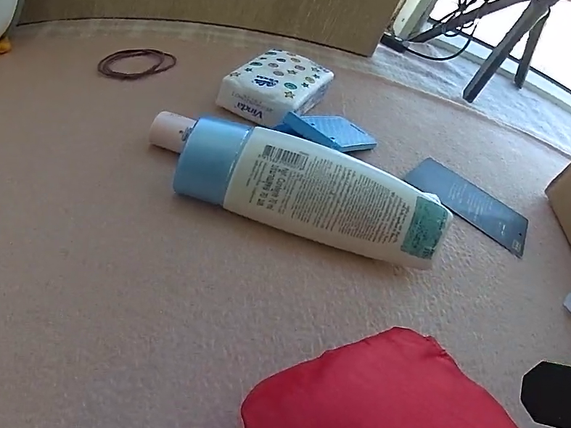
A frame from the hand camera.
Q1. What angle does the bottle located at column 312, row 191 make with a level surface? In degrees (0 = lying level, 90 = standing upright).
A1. 1°

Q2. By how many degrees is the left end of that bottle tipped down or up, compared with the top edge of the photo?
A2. up by 20°

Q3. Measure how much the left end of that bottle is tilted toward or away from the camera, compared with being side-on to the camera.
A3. toward the camera by 3°

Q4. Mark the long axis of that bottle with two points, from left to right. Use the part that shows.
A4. column 181, row 150 and column 441, row 243

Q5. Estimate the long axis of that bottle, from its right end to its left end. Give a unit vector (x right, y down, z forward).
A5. x=-0.94, y=-0.34, z=-0.02

